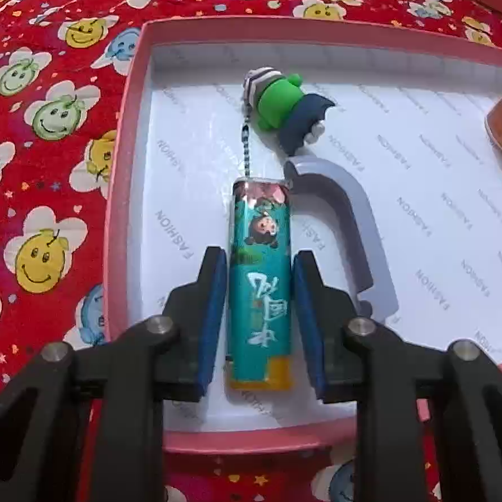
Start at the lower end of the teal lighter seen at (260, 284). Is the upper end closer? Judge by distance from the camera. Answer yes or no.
no
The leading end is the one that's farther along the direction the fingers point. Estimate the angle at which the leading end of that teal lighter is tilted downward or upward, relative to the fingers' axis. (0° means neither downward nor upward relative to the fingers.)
up by 48 deg
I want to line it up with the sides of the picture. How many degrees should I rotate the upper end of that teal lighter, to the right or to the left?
0 deg
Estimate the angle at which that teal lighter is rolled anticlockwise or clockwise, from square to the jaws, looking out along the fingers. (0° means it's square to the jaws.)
clockwise by 1 deg
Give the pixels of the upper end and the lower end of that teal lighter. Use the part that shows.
(261, 178) and (259, 390)
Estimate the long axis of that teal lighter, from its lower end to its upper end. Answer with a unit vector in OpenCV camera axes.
[0.02, -0.97, 0.24]
